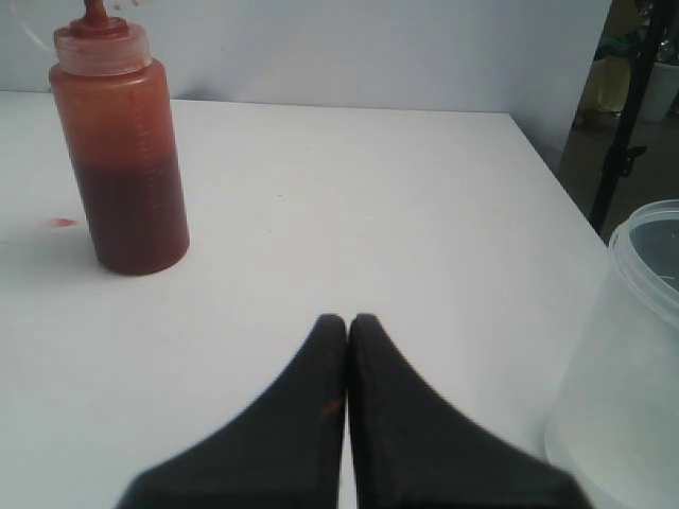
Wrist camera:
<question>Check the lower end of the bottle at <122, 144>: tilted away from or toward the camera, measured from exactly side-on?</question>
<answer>Away from the camera.</answer>
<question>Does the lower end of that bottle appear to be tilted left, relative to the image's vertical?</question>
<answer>No.</answer>
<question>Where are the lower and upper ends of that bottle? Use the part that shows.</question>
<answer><149, 272> and <93, 0></answer>
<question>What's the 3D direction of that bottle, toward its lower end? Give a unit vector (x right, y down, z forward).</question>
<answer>[-0.05, 0.80, 0.60]</answer>
